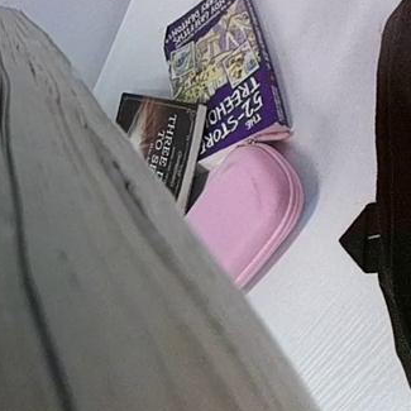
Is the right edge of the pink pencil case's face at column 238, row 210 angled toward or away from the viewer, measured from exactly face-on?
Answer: Toward the viewer
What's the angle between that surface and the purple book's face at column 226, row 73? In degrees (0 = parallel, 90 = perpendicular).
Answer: 3 degrees
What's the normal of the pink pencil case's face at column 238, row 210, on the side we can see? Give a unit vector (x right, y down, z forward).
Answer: (-0.70, -0.18, -0.69)
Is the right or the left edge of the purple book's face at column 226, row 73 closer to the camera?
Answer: The right edge
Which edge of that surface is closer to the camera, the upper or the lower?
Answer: The lower edge
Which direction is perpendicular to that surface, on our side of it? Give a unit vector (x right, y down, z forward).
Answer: (-0.66, -0.21, -0.72)
